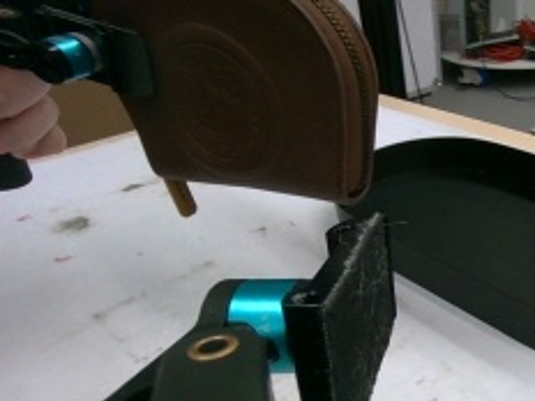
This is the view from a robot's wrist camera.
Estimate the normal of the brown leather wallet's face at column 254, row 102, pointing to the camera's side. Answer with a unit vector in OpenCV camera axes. [-0.57, 0.44, -0.70]
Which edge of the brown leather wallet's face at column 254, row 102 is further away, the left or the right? The left edge.
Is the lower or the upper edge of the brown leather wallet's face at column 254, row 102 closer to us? The upper edge.
